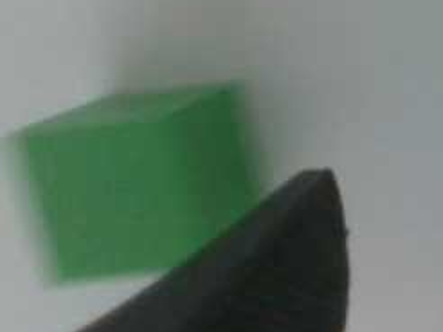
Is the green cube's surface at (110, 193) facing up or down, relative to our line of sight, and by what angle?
20° down
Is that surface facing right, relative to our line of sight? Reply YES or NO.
NO
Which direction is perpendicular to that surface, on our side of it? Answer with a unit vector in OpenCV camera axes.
[-0.42, 0.27, -0.87]
